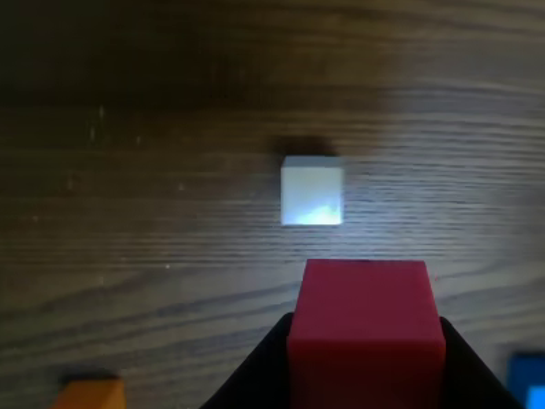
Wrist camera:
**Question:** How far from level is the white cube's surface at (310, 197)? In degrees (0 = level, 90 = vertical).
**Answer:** 3 degrees.

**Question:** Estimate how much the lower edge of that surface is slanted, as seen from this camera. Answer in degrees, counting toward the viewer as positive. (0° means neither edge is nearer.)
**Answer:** -17

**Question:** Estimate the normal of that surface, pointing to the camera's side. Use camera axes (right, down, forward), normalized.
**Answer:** (-0.10, 0.31, -0.95)

